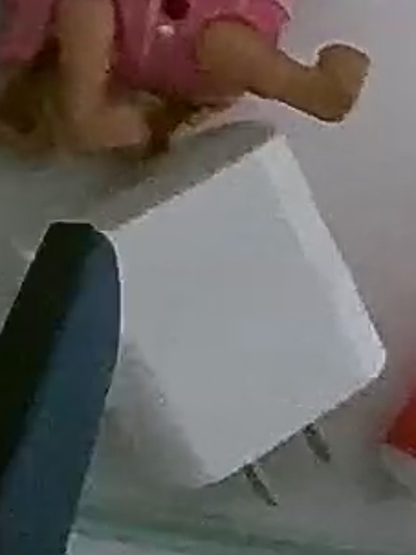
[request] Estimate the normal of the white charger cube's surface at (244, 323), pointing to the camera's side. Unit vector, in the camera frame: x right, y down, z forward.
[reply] x=0.23, y=0.15, z=-0.96
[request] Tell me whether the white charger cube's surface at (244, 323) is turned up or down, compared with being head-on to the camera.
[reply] Down.
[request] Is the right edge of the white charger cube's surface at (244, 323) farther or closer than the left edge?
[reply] Farther.
